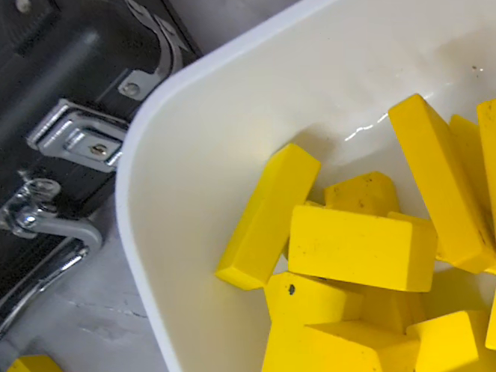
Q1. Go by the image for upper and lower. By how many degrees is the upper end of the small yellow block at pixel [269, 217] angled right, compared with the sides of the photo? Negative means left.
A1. 24

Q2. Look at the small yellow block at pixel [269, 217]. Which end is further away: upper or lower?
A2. upper

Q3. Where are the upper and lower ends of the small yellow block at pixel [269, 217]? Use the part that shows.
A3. [299, 147] and [238, 287]

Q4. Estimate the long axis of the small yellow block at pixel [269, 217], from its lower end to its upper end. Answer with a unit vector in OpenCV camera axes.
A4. [0.42, -0.85, 0.31]

